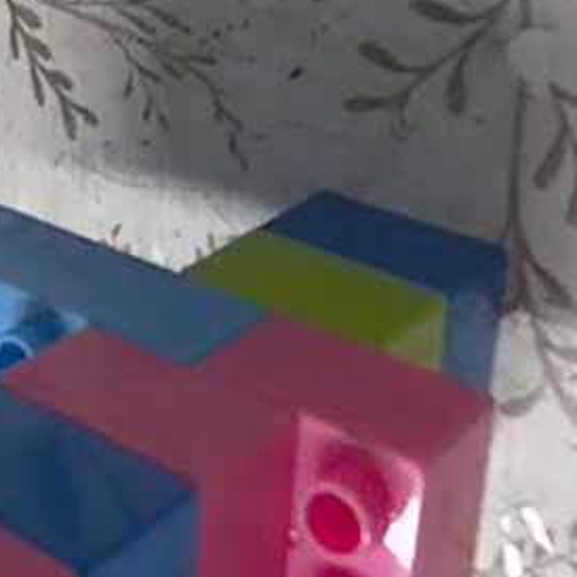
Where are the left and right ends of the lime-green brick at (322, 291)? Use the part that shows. (197, 247) and (451, 336)
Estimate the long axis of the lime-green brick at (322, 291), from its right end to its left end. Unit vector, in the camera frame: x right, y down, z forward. [-0.88, -0.29, 0.37]
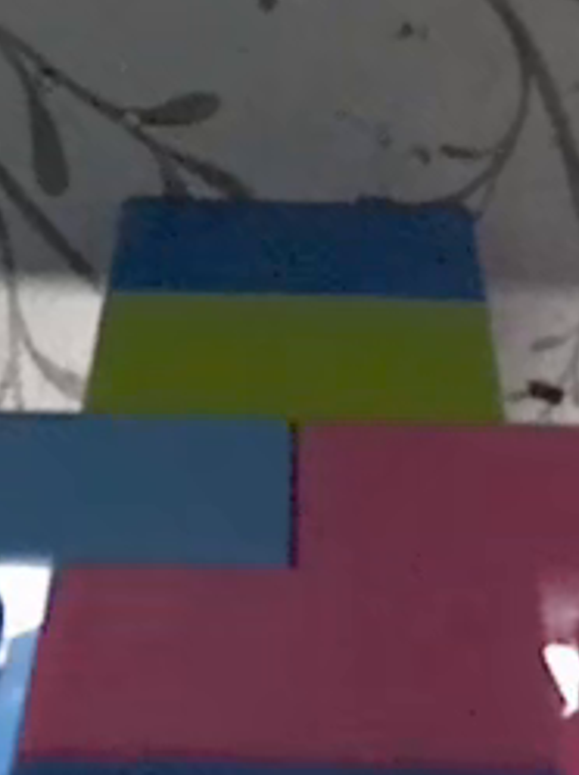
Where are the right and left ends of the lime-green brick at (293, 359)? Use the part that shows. (500, 364) and (86, 355)
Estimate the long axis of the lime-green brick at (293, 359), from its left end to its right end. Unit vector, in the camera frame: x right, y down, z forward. [1.00, 0.02, -0.04]
